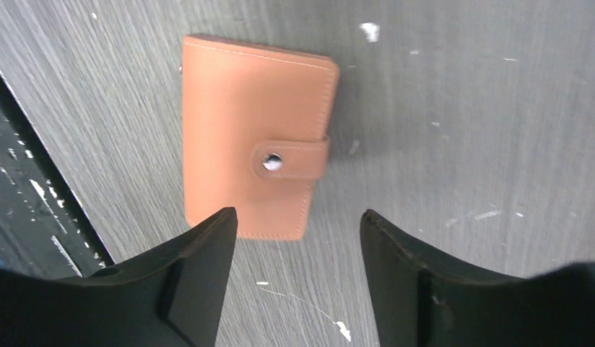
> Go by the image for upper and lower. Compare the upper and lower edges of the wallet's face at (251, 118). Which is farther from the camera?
lower
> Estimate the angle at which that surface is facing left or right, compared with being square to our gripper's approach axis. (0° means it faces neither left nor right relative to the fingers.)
8 deg right
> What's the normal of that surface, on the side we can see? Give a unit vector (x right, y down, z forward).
[0.11, 0.42, -0.90]
